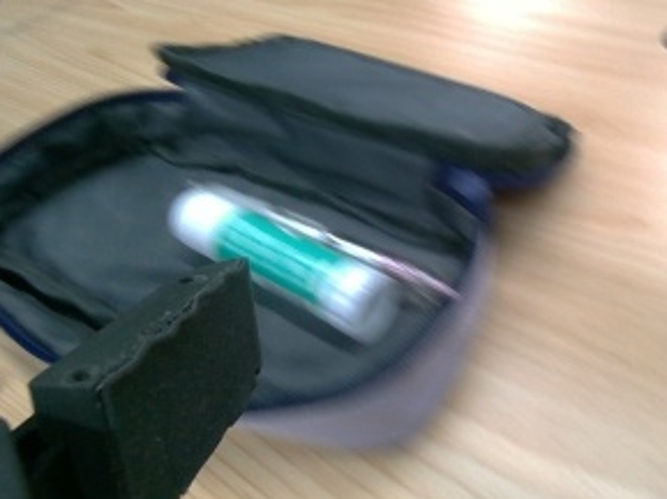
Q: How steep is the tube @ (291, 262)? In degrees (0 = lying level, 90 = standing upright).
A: 1 degree
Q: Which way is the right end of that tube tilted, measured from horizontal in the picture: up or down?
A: down
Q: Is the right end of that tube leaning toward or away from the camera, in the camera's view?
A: toward
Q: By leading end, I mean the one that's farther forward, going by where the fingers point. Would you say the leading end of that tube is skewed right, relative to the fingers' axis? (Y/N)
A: N
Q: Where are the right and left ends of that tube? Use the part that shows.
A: (394, 318) and (175, 200)
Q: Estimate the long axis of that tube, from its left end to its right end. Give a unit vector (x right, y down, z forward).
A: (0.74, 0.39, -0.55)
